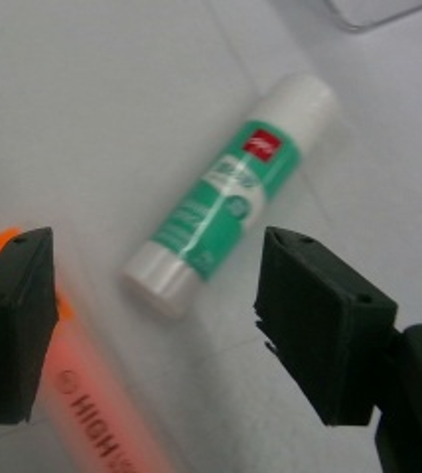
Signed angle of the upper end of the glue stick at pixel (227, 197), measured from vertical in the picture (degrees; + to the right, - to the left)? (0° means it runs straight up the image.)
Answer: 40
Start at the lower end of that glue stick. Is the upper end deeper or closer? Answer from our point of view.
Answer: Deeper
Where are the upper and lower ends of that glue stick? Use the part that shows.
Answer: (322, 82) and (144, 298)
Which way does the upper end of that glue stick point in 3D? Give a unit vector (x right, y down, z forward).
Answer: (0.59, -0.74, 0.31)
